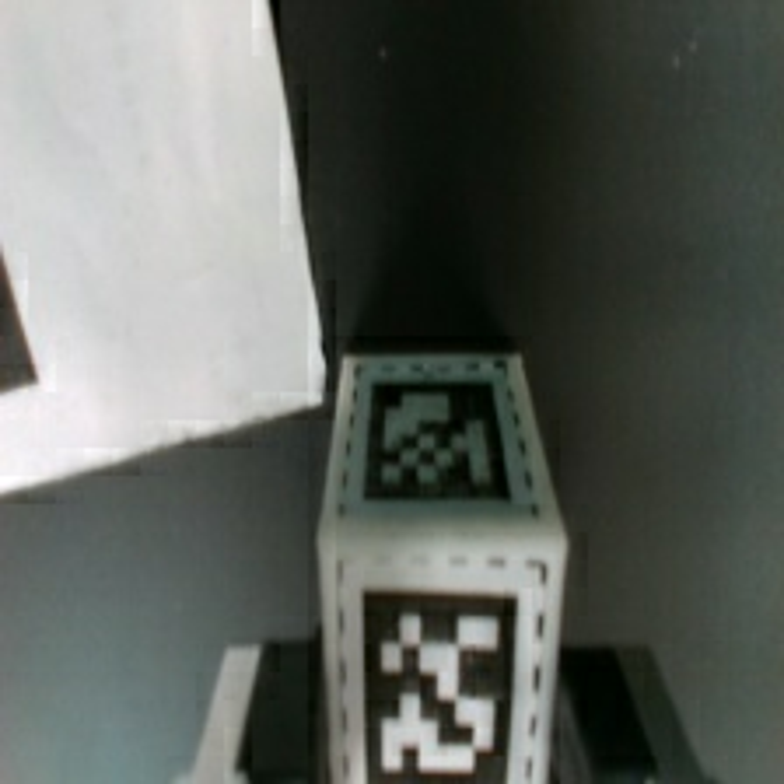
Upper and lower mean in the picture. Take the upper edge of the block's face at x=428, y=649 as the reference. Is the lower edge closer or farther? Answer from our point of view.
farther
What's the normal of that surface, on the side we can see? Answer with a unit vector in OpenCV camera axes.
(-0.02, 0.42, -0.91)
